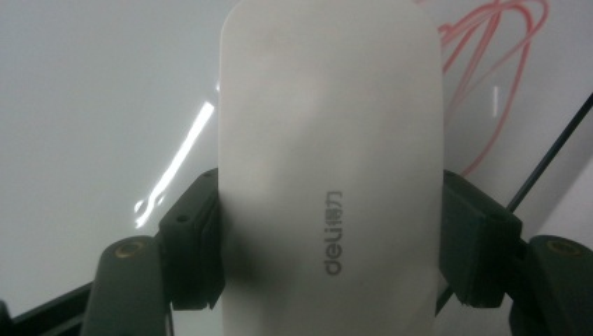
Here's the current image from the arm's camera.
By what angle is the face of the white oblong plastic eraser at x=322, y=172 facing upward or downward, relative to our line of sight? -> 3 degrees downward
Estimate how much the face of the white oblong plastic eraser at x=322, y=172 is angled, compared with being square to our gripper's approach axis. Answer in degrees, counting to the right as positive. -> -1
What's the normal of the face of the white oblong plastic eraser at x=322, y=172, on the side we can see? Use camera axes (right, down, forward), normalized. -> (-0.02, 0.04, -1.00)
